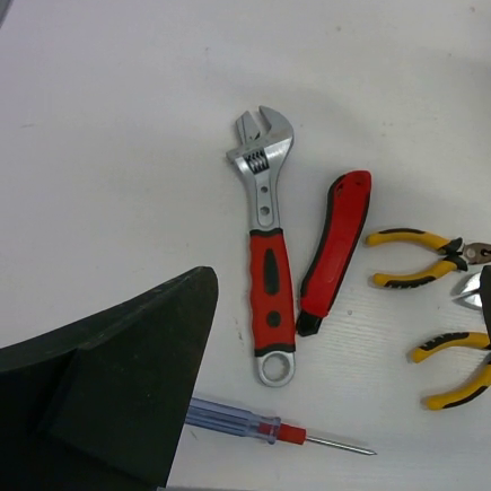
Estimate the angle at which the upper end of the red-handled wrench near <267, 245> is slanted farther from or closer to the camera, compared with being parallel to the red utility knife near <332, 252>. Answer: 5 deg farther from the camera
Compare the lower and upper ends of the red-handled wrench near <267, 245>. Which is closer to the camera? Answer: the lower end
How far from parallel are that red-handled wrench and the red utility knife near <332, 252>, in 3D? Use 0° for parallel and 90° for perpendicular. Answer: 25 deg
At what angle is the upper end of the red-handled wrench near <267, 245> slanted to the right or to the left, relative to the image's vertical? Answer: 5 deg to the left
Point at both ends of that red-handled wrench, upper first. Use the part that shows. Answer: <255, 106> and <279, 386>
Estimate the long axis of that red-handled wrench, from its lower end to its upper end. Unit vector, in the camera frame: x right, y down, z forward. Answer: [-0.07, -0.96, 0.26]
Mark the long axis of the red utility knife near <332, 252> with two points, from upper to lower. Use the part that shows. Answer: <359, 169> and <305, 337>
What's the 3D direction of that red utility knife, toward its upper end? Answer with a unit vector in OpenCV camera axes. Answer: [0.34, -0.92, 0.17]
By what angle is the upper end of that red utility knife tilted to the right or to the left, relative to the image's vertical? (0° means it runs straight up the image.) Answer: 18 deg to the right
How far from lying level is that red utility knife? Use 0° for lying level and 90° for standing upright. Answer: 4 deg
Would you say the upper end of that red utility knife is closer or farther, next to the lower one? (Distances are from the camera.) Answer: farther
